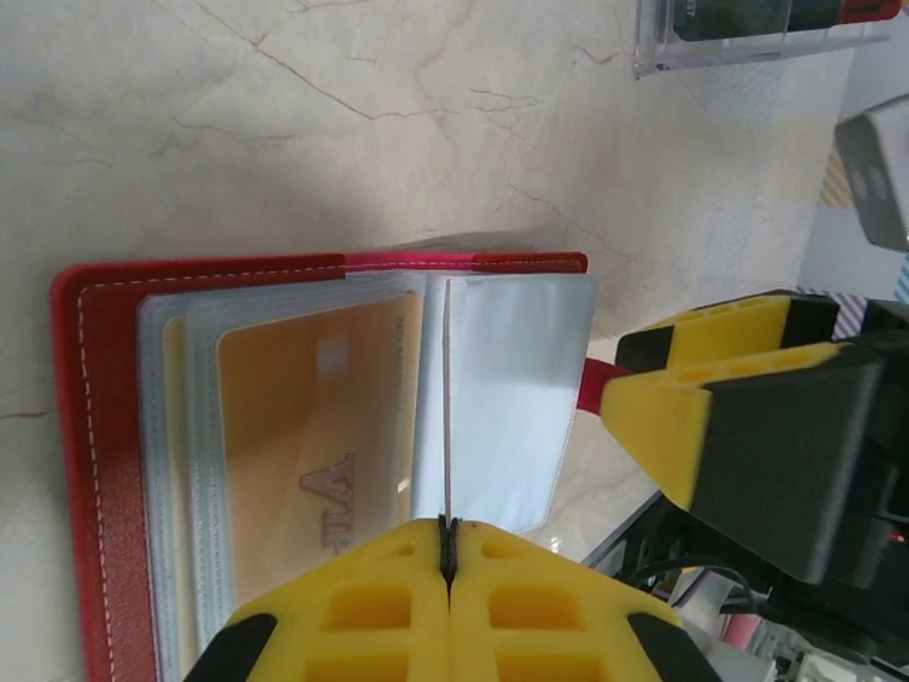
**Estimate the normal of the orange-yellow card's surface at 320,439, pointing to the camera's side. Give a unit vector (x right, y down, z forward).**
[0.74, 0.26, -0.61]

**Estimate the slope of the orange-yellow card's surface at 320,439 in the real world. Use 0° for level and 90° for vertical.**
1 degree

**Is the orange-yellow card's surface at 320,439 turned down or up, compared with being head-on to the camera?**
Down

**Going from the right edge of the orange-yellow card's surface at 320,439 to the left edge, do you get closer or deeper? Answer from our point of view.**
Closer

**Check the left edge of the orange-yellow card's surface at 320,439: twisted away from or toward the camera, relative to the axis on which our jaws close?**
Toward

